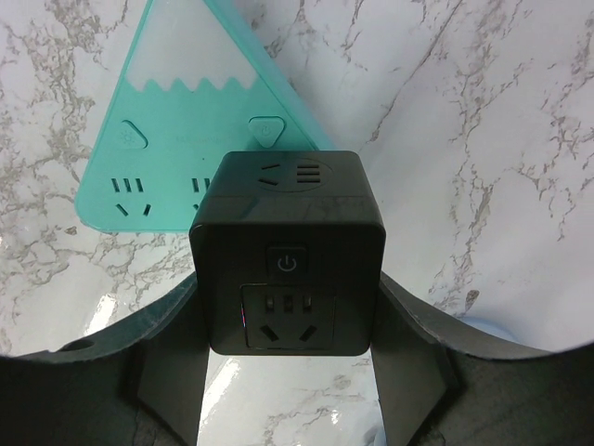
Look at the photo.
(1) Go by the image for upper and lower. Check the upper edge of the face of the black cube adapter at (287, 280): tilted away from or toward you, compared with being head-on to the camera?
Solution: toward
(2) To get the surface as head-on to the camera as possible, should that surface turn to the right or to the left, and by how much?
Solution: turn it 2° right
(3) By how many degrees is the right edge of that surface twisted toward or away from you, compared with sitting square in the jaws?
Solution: 1° toward
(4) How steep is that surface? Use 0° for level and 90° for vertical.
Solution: 12°
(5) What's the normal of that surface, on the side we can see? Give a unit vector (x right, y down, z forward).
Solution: (-0.01, 0.51, -0.86)
